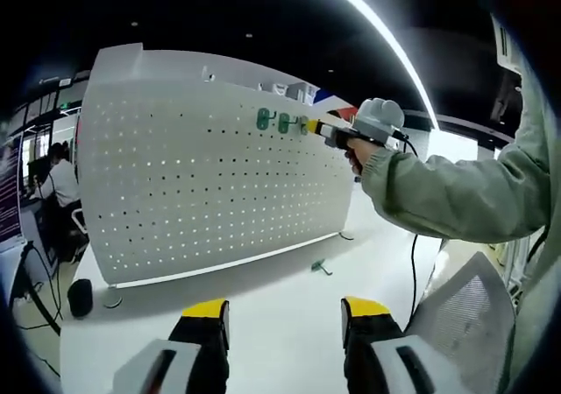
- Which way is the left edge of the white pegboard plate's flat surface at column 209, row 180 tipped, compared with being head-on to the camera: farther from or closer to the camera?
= closer
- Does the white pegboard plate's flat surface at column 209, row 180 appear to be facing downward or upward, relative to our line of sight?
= down
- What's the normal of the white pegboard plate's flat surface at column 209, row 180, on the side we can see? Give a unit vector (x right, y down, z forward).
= (0.59, 0.27, -0.76)
